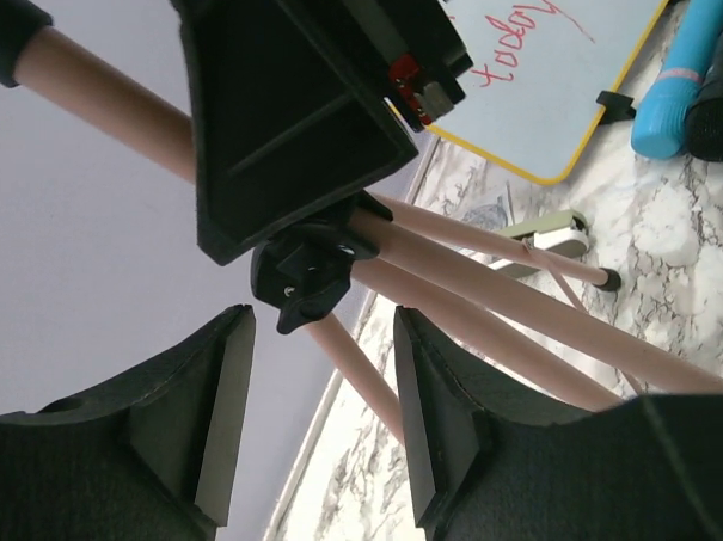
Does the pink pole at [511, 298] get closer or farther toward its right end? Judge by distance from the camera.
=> farther
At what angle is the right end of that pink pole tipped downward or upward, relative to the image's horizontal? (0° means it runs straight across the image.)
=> 25° down
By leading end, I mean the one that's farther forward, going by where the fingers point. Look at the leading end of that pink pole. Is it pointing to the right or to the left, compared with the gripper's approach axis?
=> left
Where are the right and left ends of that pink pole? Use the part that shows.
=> [719, 397] and [350, 222]
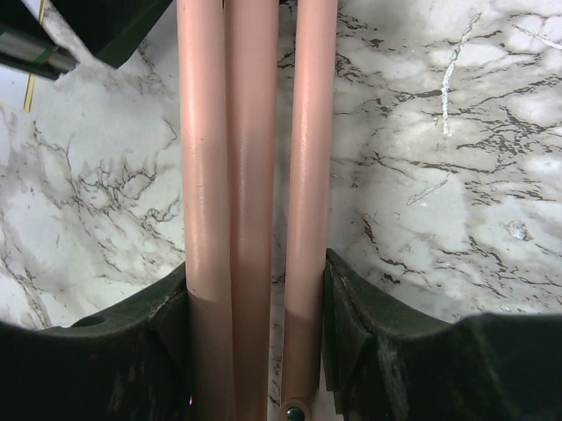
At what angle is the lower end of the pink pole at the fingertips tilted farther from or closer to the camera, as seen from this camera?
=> 6° farther
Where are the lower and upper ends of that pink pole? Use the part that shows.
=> [297, 420] and [318, 0]
